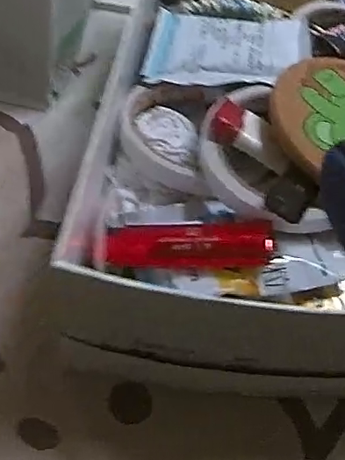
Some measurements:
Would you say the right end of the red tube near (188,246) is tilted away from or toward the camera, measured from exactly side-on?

Toward

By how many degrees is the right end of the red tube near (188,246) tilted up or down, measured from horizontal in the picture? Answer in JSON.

{"direction": "up", "degrees": 1}

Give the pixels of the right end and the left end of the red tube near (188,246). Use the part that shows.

(275,243) and (102,246)

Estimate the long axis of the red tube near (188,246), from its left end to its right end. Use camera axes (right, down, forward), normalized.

x=0.98, y=-0.01, z=-0.19

